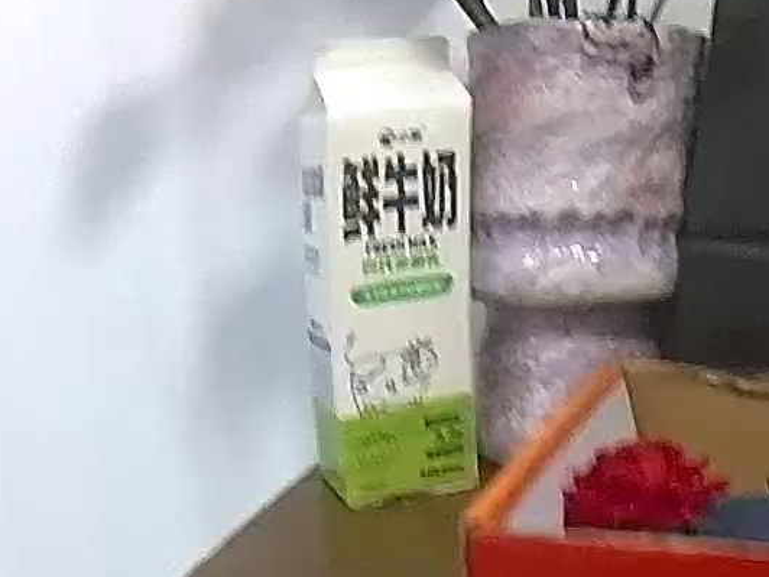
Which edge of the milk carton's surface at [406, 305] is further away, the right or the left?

right

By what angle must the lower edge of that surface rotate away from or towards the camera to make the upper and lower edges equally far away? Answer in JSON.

{"turn": "towards", "degrees": 7}

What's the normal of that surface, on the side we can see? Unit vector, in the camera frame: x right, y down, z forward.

x=0.25, y=0.10, z=-0.96

